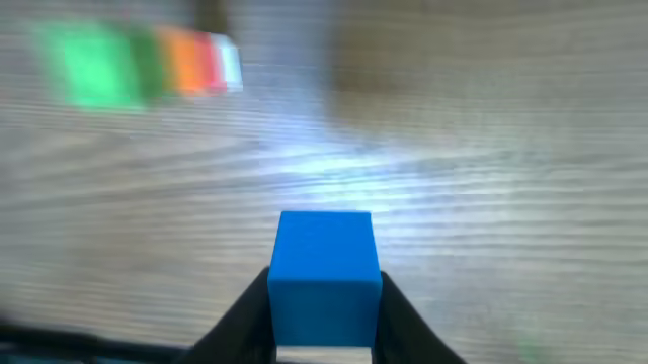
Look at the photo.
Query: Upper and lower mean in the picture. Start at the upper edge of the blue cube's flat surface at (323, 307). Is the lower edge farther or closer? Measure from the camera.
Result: farther
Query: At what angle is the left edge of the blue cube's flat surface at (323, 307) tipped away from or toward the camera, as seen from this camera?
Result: away from the camera by 3 deg
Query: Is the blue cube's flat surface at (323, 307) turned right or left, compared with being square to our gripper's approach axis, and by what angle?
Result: right by 2 deg
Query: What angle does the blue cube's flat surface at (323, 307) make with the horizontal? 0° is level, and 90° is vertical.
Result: 5 deg
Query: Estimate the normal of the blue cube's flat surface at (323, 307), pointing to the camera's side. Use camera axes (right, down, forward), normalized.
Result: [-0.04, 0.43, -0.90]
